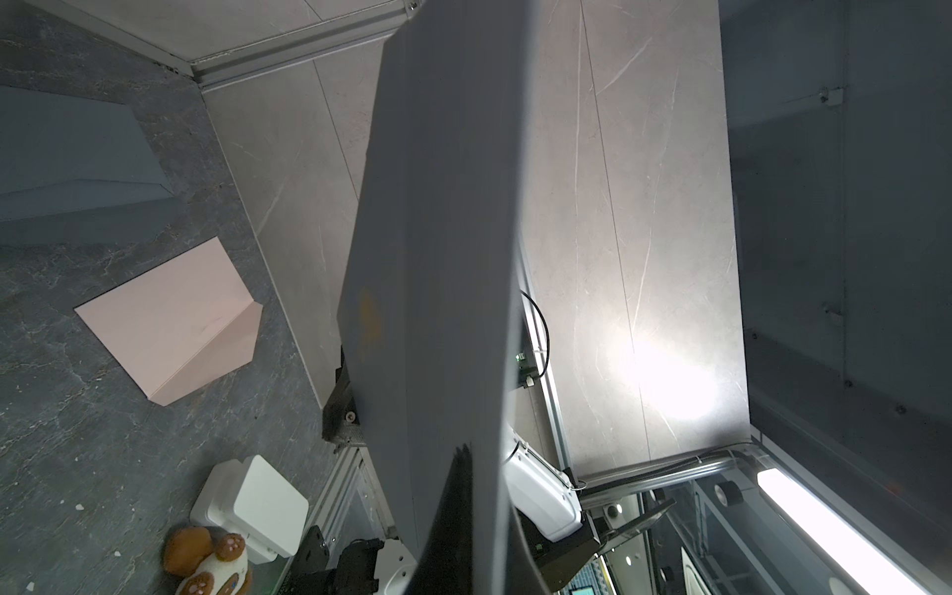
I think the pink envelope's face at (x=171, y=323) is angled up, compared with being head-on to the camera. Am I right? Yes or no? yes
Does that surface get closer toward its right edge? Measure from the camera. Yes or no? no
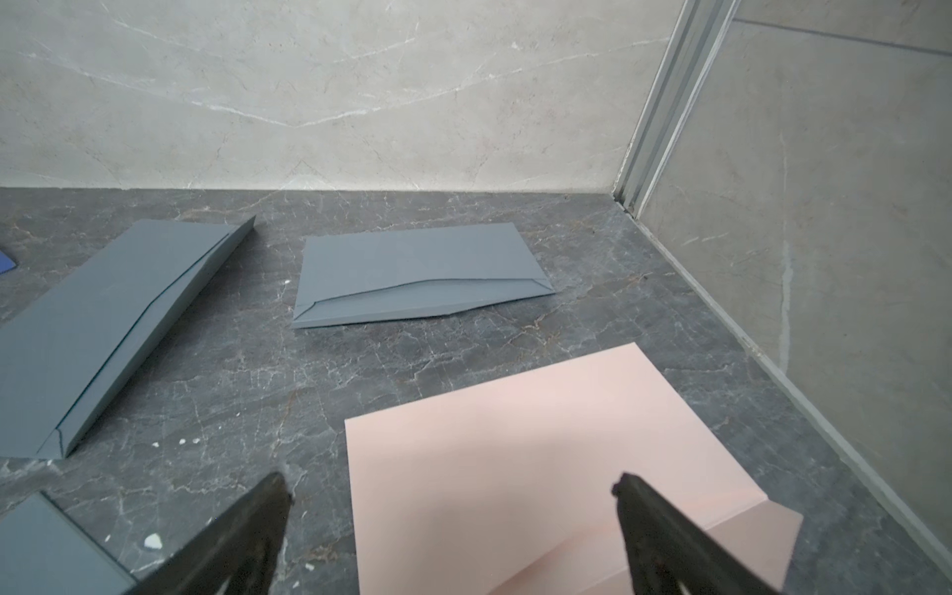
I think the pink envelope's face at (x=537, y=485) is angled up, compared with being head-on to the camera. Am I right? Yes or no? yes
